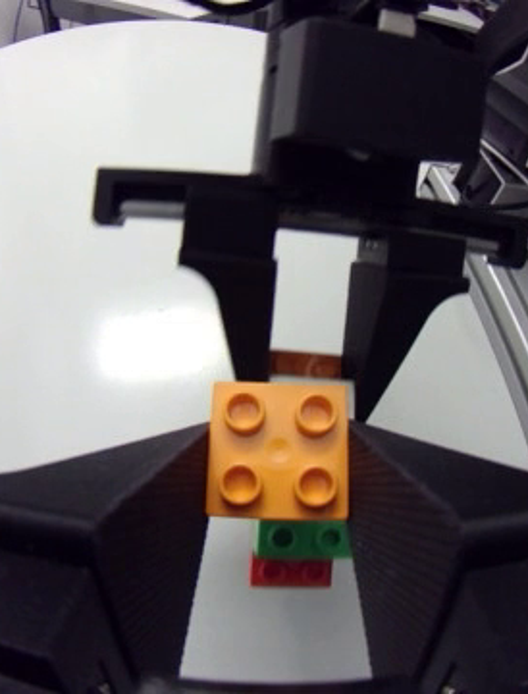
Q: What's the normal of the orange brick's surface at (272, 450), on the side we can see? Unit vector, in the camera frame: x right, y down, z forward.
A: [0.02, -0.35, -0.94]
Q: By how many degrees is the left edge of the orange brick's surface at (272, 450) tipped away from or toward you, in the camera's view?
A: Toward me by 2°
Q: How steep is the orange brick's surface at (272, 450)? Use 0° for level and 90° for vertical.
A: 11°
